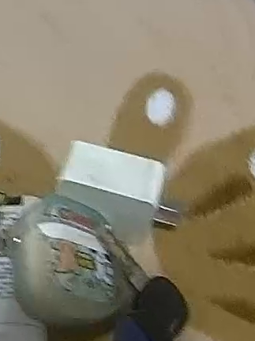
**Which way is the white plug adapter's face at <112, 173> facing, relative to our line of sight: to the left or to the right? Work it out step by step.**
Normal (right, down, forward): [0.17, -0.52, -0.84]
Result: To the right

